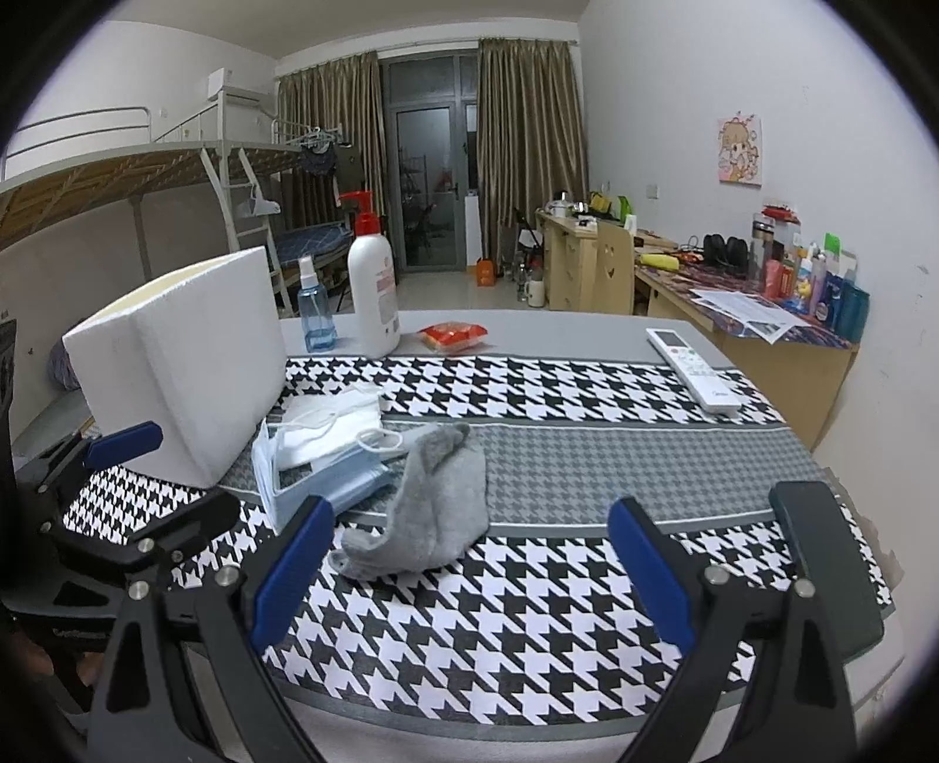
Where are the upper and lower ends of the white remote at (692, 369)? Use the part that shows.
(651, 324) and (731, 416)
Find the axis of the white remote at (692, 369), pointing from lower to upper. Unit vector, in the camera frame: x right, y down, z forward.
[0.05, -0.51, 0.86]
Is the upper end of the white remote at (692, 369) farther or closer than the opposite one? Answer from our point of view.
farther
